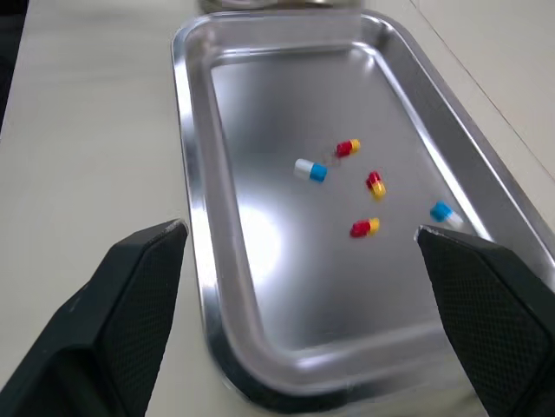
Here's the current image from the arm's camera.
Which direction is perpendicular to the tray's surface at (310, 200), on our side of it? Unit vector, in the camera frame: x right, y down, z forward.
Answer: (0.09, -0.51, -0.85)
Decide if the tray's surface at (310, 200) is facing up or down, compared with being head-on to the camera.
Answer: up
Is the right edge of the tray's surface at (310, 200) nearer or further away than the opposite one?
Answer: further away
